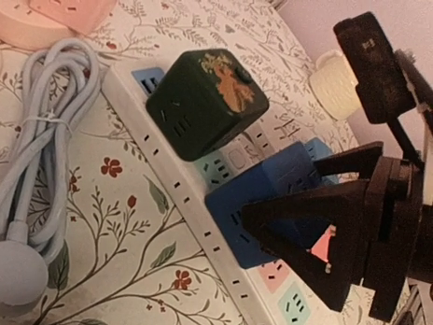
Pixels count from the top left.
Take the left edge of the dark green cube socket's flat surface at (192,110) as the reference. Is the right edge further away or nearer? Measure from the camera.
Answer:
Nearer.
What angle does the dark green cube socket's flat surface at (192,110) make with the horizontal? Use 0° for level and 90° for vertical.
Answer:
89 deg.
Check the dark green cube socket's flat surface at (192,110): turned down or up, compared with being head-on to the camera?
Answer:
Down.
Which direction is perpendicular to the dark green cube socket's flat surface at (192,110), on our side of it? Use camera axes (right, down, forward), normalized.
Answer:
x=-0.55, y=0.30, z=-0.78
